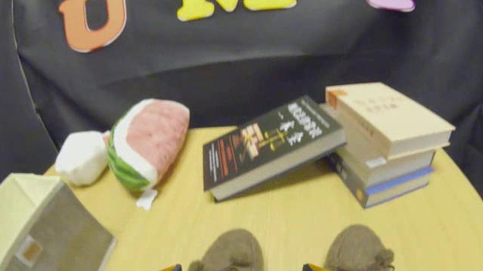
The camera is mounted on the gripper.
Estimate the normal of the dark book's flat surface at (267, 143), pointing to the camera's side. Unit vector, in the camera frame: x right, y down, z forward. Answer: x=-0.47, y=-0.72, z=-0.50
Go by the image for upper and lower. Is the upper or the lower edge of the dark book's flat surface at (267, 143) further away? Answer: Upper
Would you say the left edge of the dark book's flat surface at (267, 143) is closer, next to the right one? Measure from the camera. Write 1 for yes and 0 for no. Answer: 0
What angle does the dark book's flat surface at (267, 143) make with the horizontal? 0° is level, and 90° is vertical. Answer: 21°
